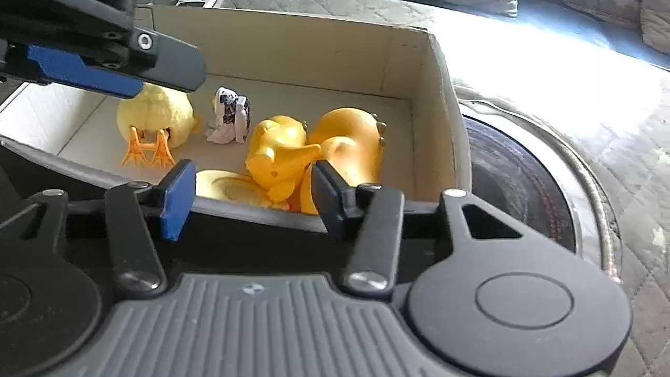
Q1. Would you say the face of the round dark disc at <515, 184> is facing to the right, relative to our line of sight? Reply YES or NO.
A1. YES

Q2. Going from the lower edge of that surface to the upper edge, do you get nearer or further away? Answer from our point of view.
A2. further away

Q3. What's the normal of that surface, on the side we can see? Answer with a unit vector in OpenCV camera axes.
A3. [0.08, -0.64, -0.76]

